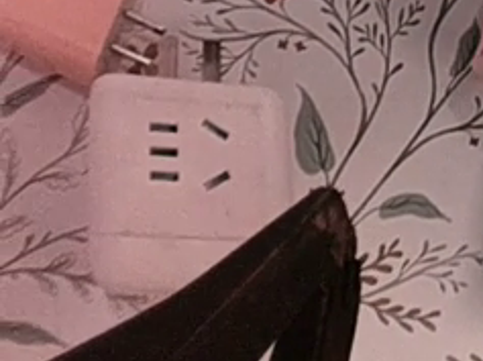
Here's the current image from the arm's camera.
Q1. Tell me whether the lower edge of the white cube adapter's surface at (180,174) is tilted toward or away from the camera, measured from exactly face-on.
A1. toward the camera

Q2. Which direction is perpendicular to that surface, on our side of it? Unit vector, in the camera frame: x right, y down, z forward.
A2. [0.10, -0.14, -0.99]

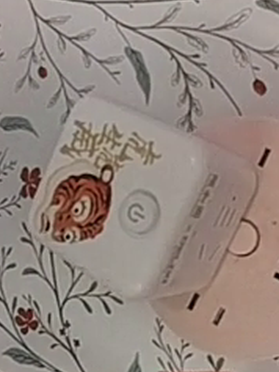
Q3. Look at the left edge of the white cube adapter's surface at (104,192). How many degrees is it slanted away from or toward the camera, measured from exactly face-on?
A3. away from the camera by 31°

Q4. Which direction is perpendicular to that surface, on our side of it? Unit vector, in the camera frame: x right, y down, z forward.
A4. [-0.46, -0.10, -0.88]

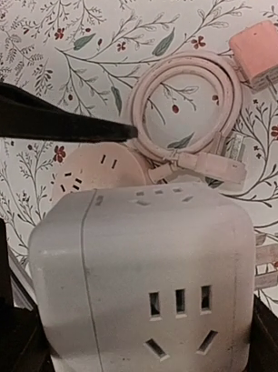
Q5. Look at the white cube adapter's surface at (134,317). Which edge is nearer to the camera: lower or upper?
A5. the upper edge

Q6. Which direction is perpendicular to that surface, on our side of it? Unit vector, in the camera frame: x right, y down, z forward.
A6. [0.05, 0.17, -0.98]

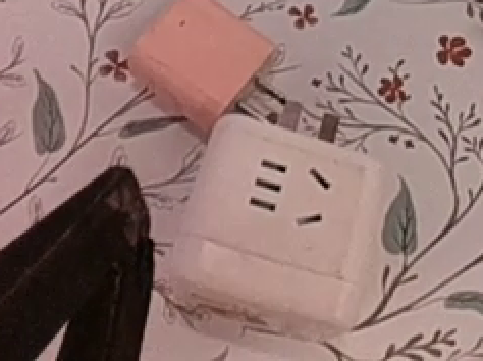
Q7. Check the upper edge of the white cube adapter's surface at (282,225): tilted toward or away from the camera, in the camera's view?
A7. away from the camera

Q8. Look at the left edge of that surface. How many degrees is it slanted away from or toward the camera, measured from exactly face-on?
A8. toward the camera by 7°

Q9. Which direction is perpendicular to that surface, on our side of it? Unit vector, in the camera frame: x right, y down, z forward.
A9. [0.07, -0.28, -0.96]

